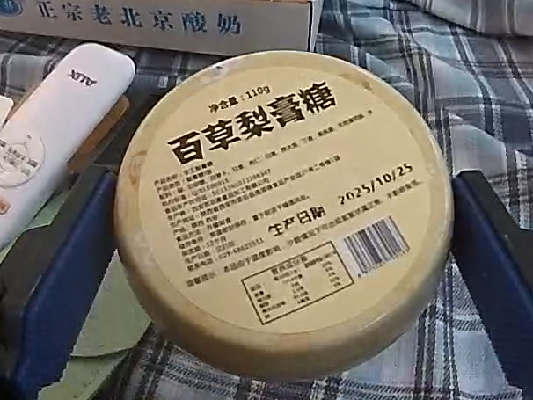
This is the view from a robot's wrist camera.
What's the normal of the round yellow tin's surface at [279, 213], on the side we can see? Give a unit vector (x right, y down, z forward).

(-0.04, -0.40, -0.92)

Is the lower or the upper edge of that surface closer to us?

lower

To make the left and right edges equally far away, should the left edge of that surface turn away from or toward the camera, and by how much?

turn it toward the camera by 1°

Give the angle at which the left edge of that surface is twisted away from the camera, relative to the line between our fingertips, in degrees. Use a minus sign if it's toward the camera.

2

